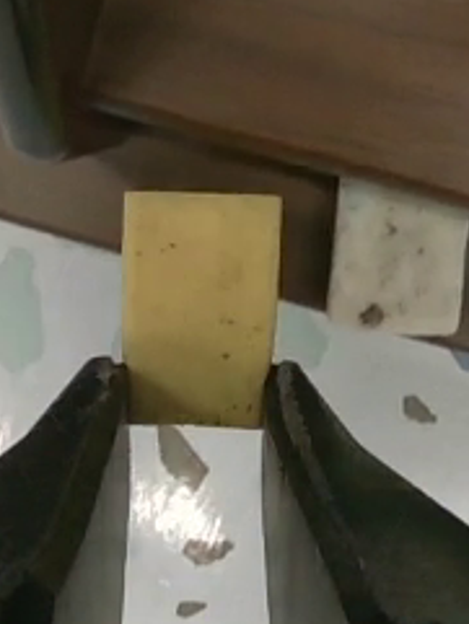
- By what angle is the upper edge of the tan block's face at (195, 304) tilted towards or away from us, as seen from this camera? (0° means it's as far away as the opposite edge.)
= towards by 2 degrees
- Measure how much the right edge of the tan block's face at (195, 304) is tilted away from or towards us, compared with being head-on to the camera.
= 0 degrees
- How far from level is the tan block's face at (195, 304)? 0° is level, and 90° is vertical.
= 7 degrees
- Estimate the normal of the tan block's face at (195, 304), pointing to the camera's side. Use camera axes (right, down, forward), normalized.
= (0.03, 0.05, -1.00)
